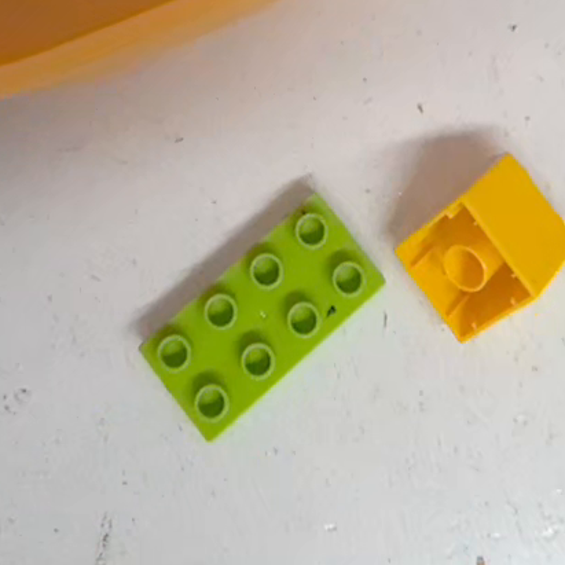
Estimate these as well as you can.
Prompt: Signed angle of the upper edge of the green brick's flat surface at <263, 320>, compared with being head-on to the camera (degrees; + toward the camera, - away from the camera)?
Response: 4

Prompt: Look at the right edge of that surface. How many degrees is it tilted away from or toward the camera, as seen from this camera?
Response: 3 degrees toward

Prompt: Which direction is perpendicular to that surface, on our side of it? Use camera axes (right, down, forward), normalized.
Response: [-0.03, 0.04, -1.00]

